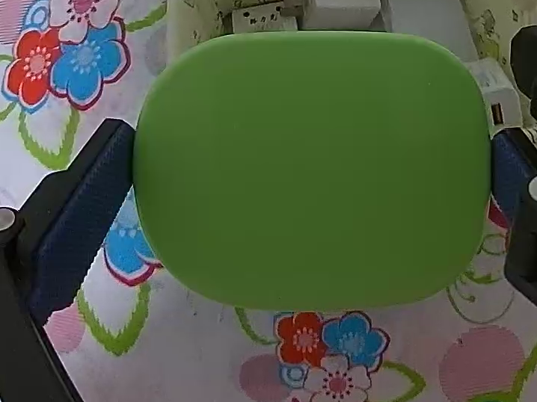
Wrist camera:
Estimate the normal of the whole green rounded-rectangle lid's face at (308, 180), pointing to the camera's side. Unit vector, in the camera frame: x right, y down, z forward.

[-0.09, 0.21, -0.97]

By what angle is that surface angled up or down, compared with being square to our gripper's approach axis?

up by 28°

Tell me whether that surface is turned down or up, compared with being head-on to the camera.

down

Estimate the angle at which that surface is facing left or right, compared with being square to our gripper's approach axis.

left by 1°

